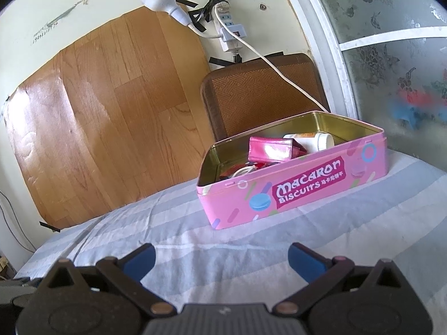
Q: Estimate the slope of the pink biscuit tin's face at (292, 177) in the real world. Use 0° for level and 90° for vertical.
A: 90°.
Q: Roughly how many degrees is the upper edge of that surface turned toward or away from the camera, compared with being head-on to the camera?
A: 22° toward.
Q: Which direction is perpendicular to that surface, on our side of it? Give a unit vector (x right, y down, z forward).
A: x=-0.02, y=0.31, z=-0.95
